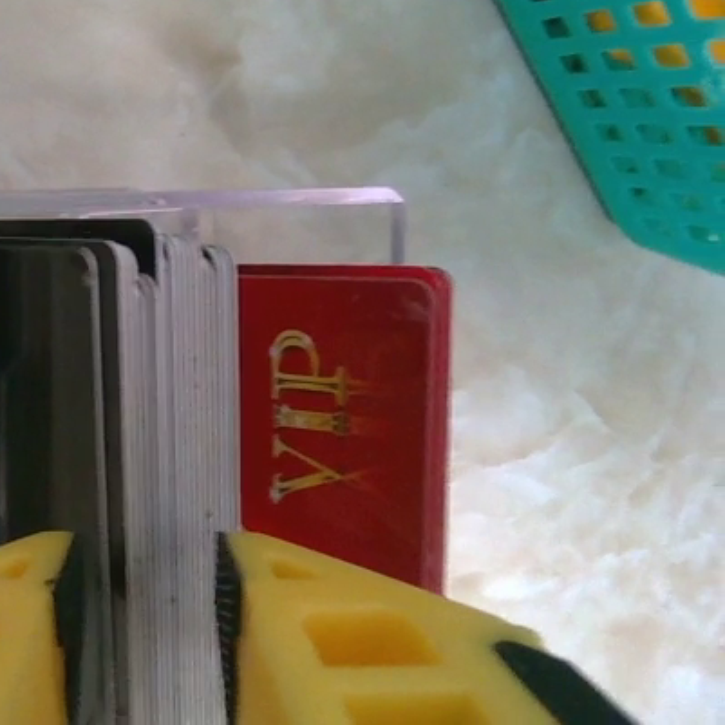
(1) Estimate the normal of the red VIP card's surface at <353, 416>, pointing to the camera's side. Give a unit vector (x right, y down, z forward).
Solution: [-0.12, 0.13, -0.98]
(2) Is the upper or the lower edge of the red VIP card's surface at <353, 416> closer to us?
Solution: Upper.
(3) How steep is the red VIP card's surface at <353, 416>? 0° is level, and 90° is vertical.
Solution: 44 degrees.
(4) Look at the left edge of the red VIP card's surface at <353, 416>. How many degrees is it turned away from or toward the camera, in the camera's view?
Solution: 8 degrees away.
